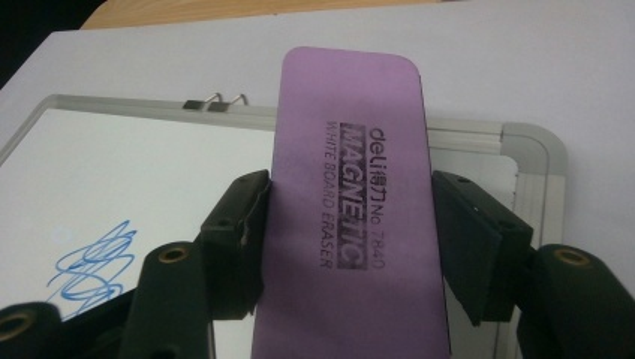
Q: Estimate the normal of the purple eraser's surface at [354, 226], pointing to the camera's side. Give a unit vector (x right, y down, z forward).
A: (0.02, -0.39, -0.92)
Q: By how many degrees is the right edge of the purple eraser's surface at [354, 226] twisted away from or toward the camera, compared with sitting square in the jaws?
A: 1 degree away
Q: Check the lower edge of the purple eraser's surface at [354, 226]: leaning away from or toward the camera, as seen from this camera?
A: toward
